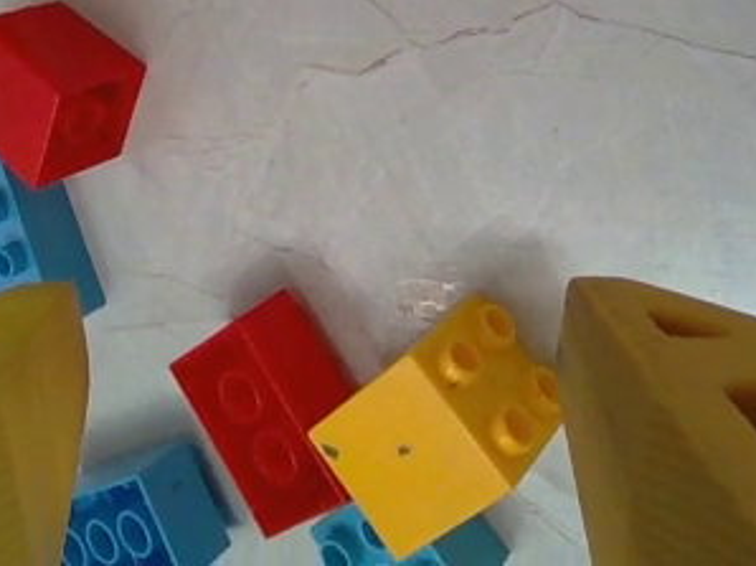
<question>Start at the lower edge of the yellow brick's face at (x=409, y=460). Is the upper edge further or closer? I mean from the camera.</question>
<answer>Closer</answer>
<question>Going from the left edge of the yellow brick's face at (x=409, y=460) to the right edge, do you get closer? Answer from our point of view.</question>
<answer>Yes</answer>
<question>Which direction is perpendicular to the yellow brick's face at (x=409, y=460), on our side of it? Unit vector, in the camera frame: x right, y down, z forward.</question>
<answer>[-0.52, 0.39, -0.76]</answer>
